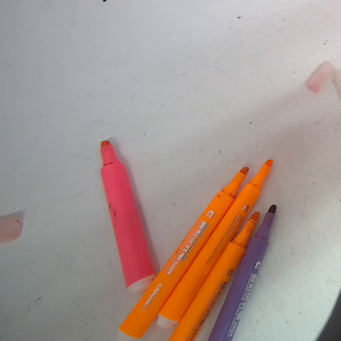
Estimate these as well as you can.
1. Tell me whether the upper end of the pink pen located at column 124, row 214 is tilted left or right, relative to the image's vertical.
left
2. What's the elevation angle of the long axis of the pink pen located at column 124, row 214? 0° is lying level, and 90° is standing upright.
0 degrees
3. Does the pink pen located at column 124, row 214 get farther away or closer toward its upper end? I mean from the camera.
farther away
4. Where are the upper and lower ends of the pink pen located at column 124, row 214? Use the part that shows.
column 105, row 140 and column 144, row 290
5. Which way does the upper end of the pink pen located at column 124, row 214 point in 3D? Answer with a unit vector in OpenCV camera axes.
(-0.30, -0.85, 0.43)
